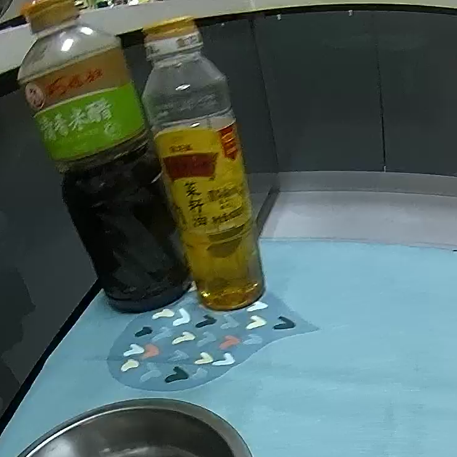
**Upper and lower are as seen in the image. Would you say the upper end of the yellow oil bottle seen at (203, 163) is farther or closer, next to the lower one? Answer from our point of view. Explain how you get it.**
Ends: upper (171, 20); lower (233, 310)
Axis, lower to upper (right, down, forward): (-0.17, -0.90, -0.39)
Result: closer

